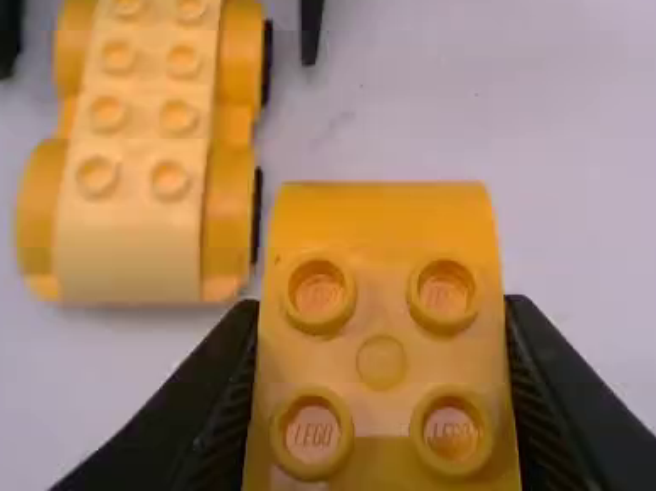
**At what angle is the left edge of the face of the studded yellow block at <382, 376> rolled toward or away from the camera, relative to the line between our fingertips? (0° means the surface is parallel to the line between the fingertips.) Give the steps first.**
Normal (right, down, forward): (-0.06, -0.28, -0.96)
Line between the fingertips: (1.00, 0.00, -0.10)
Result: 2° toward

